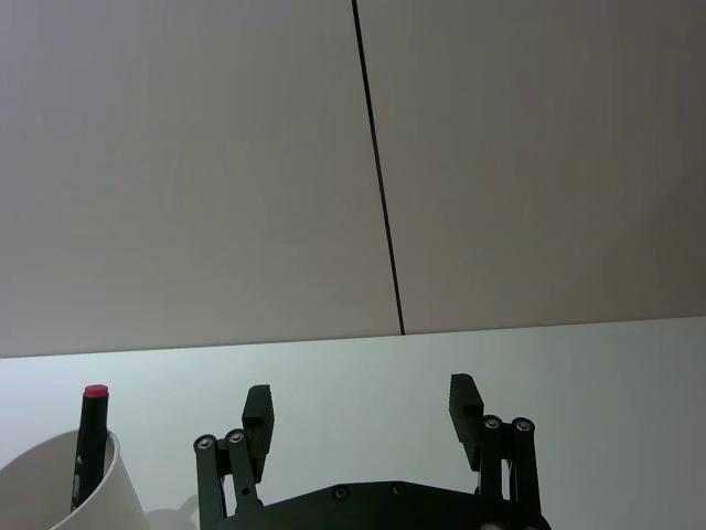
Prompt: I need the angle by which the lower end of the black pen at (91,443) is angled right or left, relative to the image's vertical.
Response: Left by 7 degrees.

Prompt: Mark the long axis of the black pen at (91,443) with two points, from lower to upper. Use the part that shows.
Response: (83,509) and (97,384)

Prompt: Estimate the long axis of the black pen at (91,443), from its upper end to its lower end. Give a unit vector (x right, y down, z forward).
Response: [-0.14, 0.99, 0.04]

